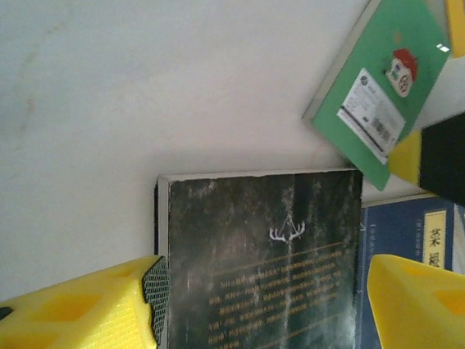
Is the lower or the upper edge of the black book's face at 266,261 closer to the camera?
Upper.
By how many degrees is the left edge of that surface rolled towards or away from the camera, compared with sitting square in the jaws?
35 degrees towards.
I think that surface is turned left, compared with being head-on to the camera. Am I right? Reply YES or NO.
NO
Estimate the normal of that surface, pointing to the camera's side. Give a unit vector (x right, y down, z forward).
(0.48, 0.14, -0.87)
